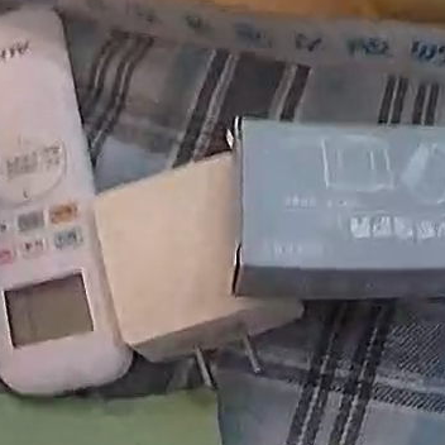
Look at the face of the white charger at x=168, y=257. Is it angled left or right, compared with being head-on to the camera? left
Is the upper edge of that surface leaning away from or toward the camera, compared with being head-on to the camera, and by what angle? 23 degrees away from the camera
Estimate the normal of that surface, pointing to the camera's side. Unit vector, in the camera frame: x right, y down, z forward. x=-0.28, y=-0.40, z=-0.87
